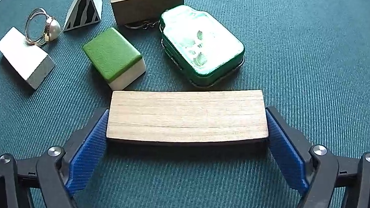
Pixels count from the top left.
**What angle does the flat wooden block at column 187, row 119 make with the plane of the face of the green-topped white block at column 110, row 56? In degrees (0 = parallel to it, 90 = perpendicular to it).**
1°

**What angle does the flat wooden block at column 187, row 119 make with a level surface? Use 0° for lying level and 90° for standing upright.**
0°

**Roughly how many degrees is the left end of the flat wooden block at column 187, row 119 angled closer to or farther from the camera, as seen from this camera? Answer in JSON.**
{"direction": "farther", "degrees": 2}

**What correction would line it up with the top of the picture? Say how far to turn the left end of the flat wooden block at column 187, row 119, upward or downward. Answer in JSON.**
{"turn": "down", "degrees": 1}

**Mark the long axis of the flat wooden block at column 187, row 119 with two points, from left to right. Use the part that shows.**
column 106, row 113 and column 268, row 117

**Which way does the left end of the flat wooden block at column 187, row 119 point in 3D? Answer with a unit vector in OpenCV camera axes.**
(-1.00, -0.02, 0.04)

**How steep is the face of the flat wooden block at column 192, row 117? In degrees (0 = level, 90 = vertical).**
1°

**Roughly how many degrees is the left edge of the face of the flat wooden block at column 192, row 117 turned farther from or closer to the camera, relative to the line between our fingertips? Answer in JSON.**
{"direction": "farther", "degrees": 1}

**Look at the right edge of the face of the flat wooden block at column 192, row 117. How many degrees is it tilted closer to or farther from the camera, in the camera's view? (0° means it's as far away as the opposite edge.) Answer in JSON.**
{"direction": "none", "degrees": 0}

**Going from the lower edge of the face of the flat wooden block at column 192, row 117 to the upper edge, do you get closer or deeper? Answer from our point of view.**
deeper

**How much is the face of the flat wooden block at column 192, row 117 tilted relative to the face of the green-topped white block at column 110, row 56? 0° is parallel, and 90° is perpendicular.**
1°

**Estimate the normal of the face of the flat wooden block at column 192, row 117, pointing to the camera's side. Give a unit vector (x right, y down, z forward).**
(-0.03, -0.37, -0.93)

